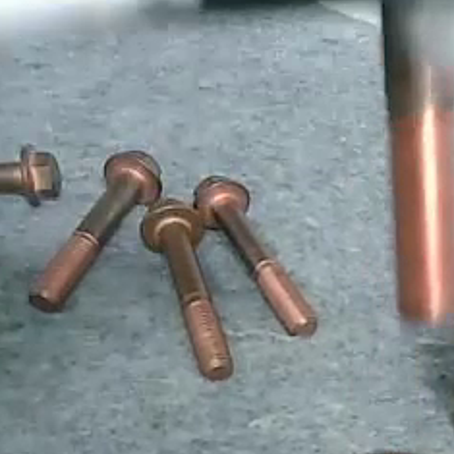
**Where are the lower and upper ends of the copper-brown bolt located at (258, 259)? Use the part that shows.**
(308, 336) and (205, 178)

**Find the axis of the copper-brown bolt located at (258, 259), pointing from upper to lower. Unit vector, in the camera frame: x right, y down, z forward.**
(0.37, 0.59, -0.72)

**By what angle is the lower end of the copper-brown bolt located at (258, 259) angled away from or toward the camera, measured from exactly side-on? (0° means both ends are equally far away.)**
44 deg toward

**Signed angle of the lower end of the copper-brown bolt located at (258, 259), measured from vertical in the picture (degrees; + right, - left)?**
33

